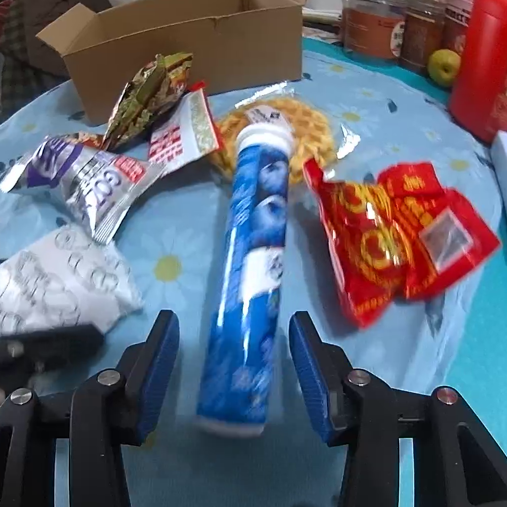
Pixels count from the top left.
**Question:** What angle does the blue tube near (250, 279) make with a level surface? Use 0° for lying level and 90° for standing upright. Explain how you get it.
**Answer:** Ends: lower (228, 435); upper (269, 122)
Axis, upper to lower (right, down, forward): x=-0.11, y=0.91, z=-0.41
Up: x=-0.04, y=-0.56, z=-0.83
Result: 10 degrees

